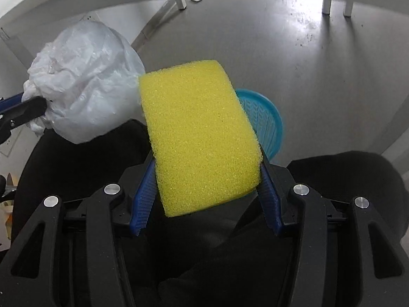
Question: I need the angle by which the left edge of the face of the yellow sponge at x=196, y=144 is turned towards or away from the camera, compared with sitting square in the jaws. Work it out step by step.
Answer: Normal (right, down, forward): x=-0.08, y=-0.32, z=-0.94
Line between the fingertips: x=1.00, y=0.00, z=-0.01
Result: away by 4 degrees

